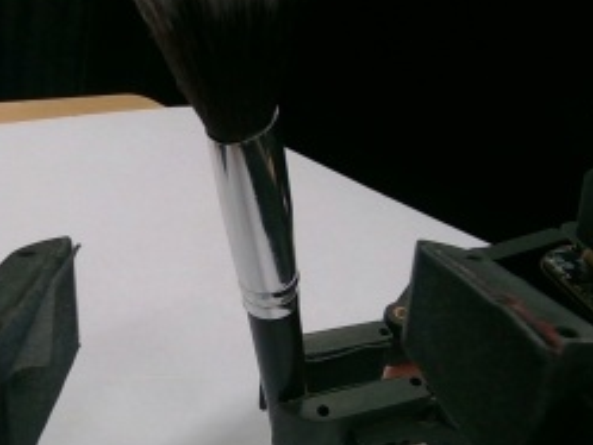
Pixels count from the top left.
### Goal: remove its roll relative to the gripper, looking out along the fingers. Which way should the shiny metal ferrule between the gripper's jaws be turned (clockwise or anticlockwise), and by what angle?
Turn it clockwise by 12°.

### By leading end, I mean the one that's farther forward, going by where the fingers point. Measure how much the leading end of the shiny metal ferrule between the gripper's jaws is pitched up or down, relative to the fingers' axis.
Down by 66°.

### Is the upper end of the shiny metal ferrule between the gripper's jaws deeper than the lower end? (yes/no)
No.

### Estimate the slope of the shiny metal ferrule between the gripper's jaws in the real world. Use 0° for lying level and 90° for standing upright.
62°.

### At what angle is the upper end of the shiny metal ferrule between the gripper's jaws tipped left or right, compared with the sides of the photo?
Left by 8°.

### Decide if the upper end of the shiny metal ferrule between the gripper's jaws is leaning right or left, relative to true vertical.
Left.

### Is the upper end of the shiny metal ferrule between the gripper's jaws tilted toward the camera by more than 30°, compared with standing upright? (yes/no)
No.

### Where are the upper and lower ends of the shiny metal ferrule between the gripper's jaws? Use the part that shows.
column 244, row 123 and column 272, row 318

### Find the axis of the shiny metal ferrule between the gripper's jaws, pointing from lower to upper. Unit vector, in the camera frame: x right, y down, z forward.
x=-0.06, y=-0.76, z=-0.64

